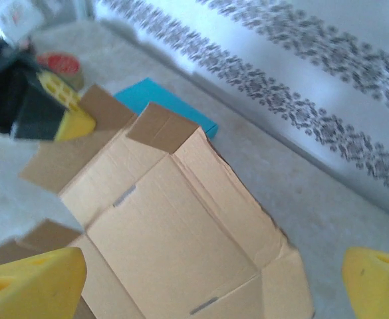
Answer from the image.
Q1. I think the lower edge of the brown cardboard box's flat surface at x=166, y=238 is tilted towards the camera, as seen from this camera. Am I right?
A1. No.

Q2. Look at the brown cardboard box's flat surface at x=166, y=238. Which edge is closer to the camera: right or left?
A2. Right.

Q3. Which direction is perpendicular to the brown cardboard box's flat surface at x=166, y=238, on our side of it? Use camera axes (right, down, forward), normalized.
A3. x=-0.39, y=0.10, z=-0.91

